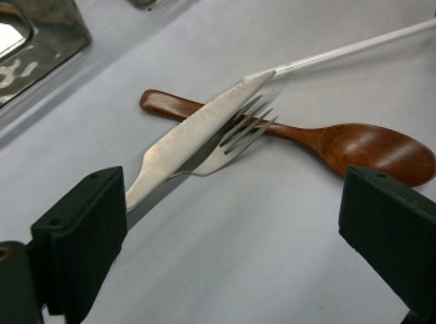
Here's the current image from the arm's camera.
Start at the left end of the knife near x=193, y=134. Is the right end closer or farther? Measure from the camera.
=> Farther.
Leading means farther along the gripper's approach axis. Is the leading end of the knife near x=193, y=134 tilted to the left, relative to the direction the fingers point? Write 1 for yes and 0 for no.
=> 0
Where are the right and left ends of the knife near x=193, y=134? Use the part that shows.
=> x=269, y=67 and x=118, y=202
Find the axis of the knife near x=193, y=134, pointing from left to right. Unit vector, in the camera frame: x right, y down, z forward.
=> (0.72, -0.67, 0.16)
